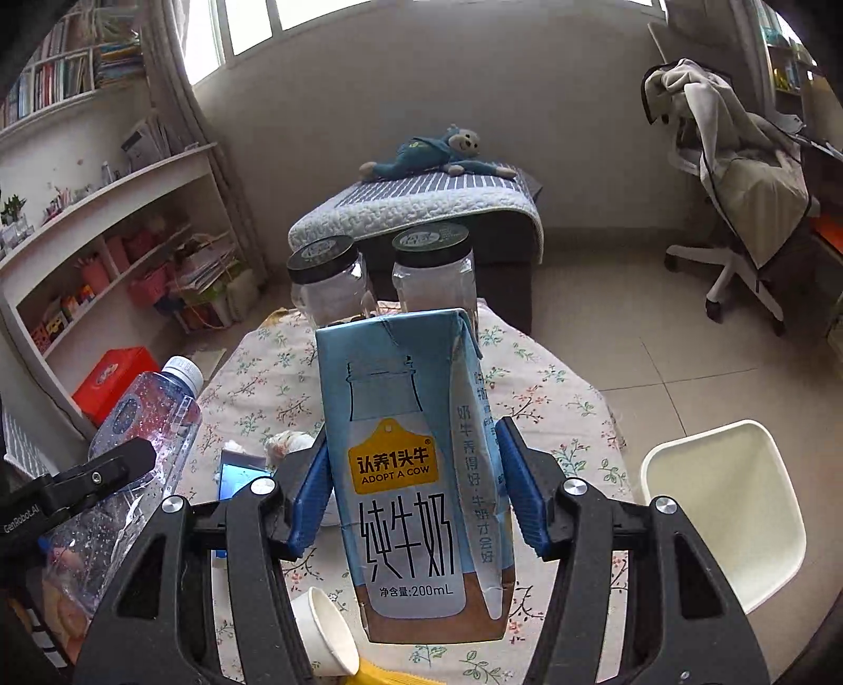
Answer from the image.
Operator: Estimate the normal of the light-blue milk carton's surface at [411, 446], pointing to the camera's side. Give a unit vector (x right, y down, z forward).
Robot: (-0.04, -0.15, -0.99)
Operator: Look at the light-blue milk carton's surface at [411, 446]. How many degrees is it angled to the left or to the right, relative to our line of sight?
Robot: 4 degrees to the left
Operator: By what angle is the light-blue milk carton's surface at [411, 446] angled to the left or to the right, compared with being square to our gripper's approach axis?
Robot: 2 degrees to the left
